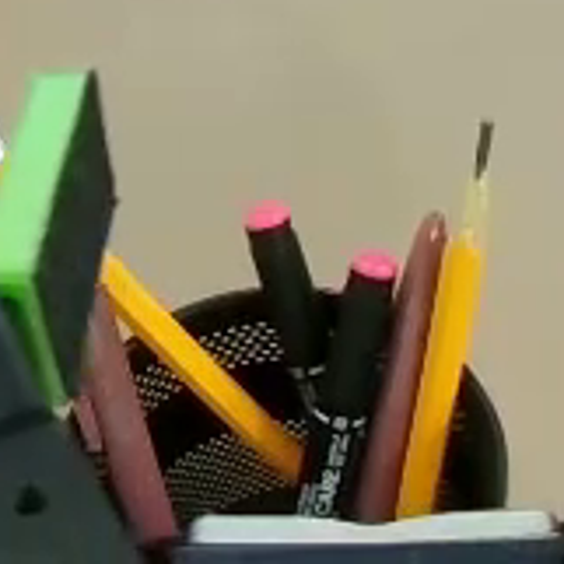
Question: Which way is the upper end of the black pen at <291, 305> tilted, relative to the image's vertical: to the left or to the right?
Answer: Left

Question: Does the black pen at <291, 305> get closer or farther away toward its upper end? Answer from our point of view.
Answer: Closer

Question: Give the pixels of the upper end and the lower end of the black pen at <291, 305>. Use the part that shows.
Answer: <266, 204> and <317, 407>

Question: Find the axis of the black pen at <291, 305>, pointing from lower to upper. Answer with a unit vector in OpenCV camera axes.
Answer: [-0.21, -0.88, -0.42]

